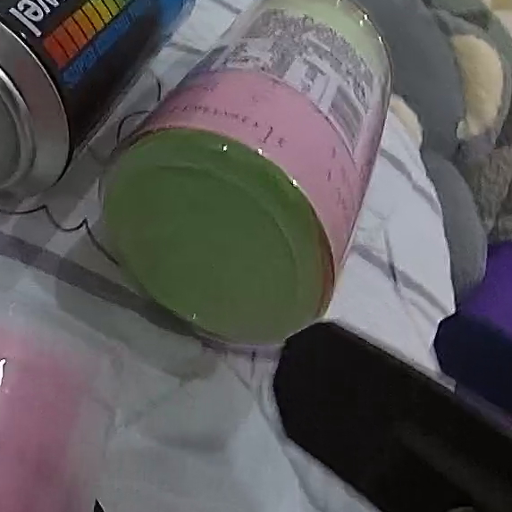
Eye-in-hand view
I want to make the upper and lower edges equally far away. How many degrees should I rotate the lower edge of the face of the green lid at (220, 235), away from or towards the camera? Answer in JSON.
{"turn": "towards", "degrees": 38}
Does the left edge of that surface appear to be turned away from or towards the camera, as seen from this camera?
away
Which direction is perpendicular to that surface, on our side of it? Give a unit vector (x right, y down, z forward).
x=-0.35, y=0.59, z=-0.73
